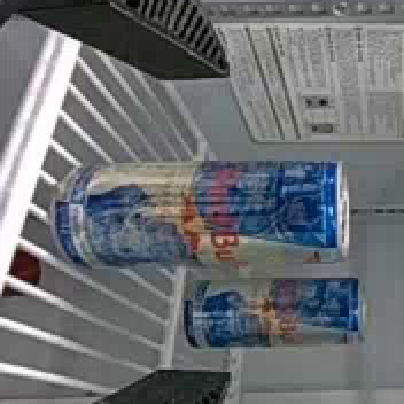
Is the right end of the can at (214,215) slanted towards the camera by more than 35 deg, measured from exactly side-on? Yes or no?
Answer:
no
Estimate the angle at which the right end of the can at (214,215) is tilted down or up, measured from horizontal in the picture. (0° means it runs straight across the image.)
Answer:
0 deg
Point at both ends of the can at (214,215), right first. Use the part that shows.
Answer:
(348,216) and (52,214)
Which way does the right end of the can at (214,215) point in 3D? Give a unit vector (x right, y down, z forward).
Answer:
[0.94, 0.00, -0.35]
